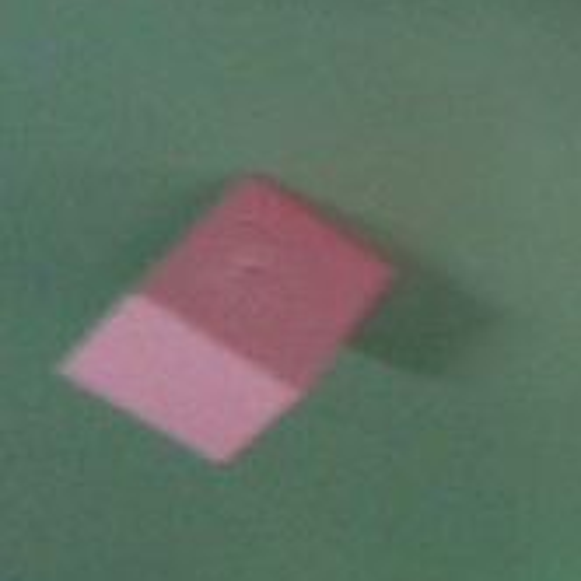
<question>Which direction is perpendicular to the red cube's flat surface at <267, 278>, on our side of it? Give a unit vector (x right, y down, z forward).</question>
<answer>[0.36, -0.42, -0.83]</answer>
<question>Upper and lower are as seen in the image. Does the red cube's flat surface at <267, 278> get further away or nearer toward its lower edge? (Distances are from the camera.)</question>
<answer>nearer</answer>
